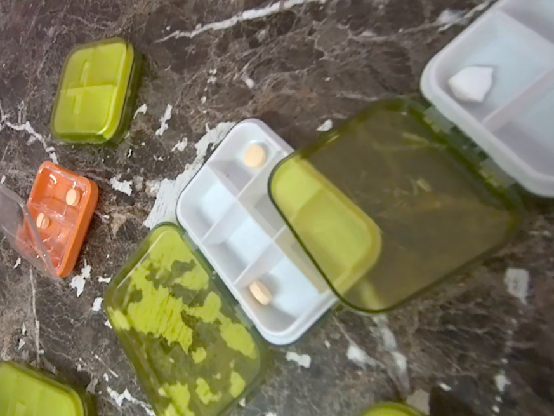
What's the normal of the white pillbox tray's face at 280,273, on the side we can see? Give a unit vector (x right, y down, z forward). (-0.44, -0.08, -0.89)
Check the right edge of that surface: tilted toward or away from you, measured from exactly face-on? Toward
